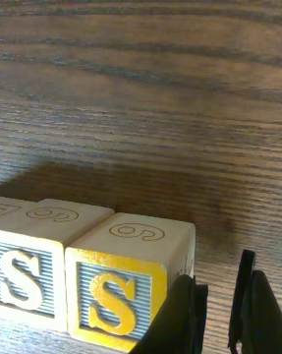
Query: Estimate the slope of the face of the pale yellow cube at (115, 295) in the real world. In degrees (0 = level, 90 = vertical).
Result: 1 degree
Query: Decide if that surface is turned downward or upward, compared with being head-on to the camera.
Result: downward
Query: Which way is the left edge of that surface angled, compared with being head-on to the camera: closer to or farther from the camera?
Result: farther from the camera
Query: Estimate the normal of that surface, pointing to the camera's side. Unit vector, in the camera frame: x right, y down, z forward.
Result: x=-0.38, y=0.20, z=-0.90
